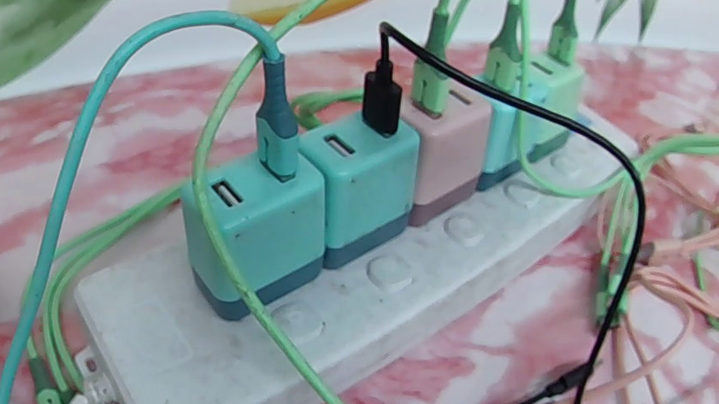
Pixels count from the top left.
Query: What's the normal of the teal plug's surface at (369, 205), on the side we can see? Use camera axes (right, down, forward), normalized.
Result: [0.65, 0.54, -0.54]
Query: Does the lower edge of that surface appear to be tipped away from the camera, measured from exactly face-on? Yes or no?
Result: yes
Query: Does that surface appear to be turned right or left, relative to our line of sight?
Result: right
